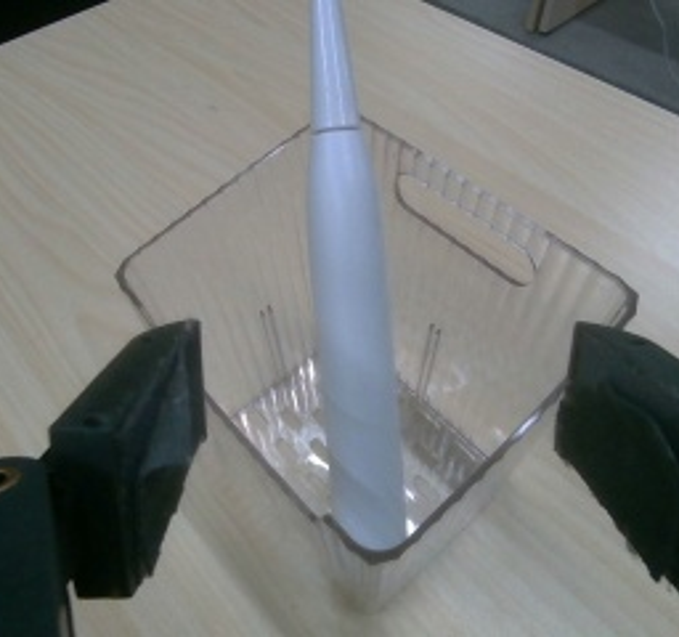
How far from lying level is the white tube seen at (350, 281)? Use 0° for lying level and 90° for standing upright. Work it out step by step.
Ends: upper (324, 0); lower (373, 549)
Axis, lower to upper (right, down, forward): [-0.09, -0.99, -0.14]
Up: [-0.03, -0.57, -0.82]
Result: 43 deg.
